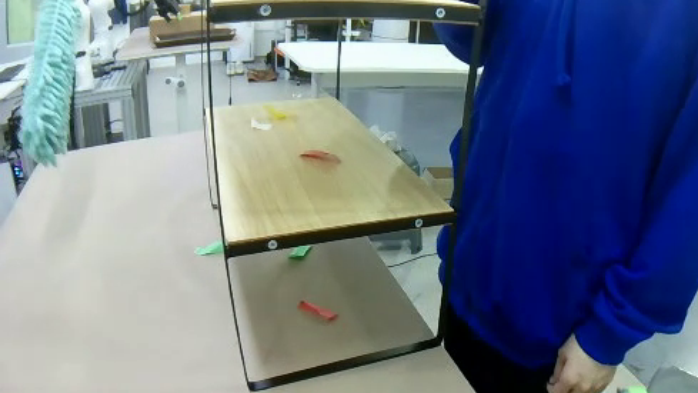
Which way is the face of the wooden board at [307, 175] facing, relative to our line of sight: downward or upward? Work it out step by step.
Normal (right, down, forward): x=0.02, y=-0.90, z=-0.43
Result: Upward
